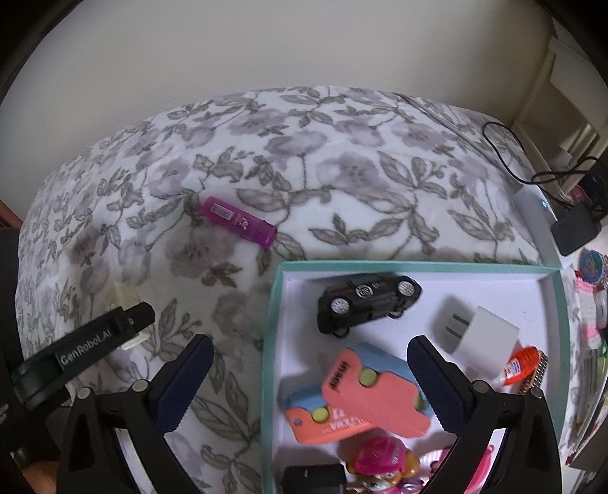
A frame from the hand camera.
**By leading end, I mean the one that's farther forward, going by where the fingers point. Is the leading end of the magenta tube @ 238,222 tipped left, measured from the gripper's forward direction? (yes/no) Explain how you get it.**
Ends: left 202,203; right 273,240
Axis, right to left (right, down, forward): x=-0.85, y=-0.45, z=0.26
Fingers: x=0.02, y=-0.17, z=0.99
Result: Yes

